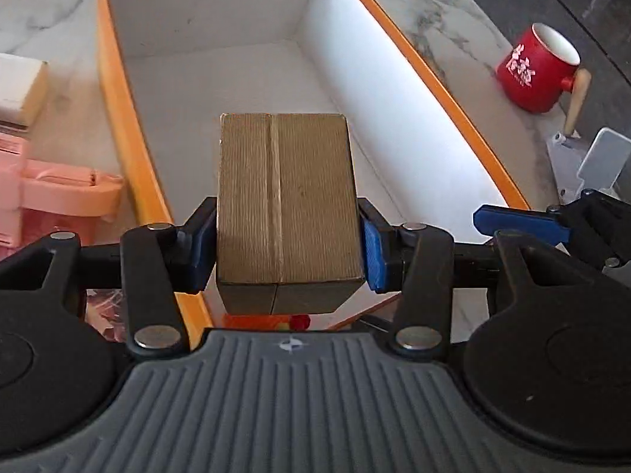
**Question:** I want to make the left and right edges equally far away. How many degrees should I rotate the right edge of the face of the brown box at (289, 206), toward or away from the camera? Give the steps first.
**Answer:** Normal (right, down, forward): (0.12, -0.24, -0.96)
Result: Turn it toward the camera by 4 deg.

